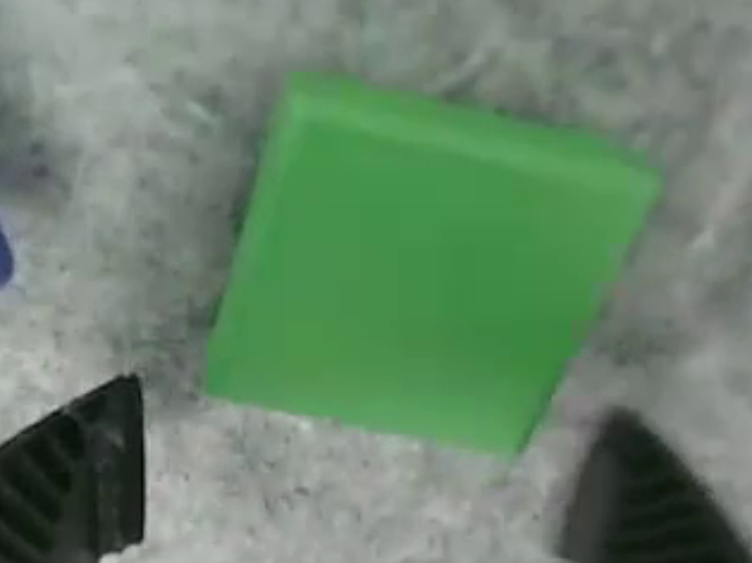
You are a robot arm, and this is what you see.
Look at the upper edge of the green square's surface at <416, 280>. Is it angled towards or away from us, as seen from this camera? towards us
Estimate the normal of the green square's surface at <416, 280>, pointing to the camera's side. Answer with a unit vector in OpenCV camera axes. [0.05, 0.50, -0.86]
